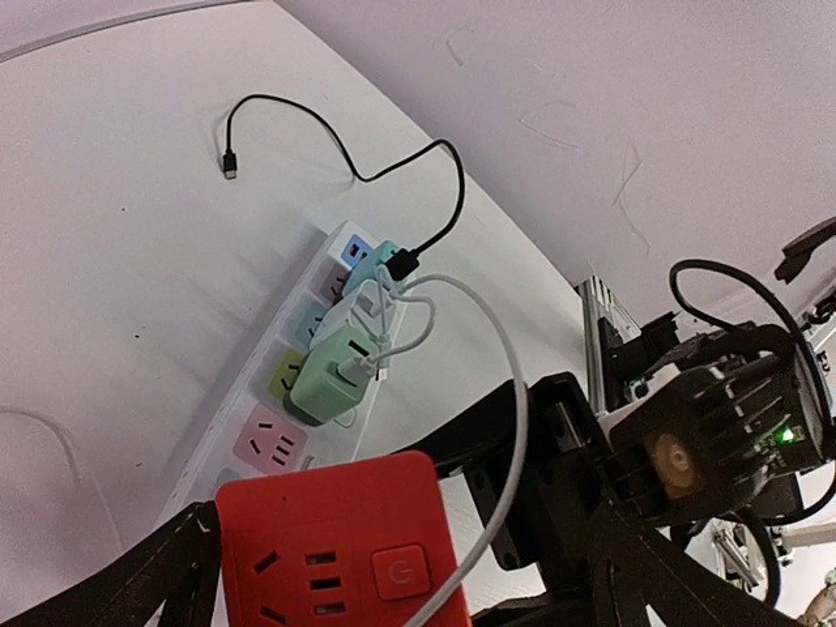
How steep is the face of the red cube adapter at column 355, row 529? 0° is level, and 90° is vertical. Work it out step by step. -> Normal (right, down, forward): x=-0.05, y=-0.54, z=-0.84
Up: x=0.66, y=-0.46, z=-0.60
Result: 44°.
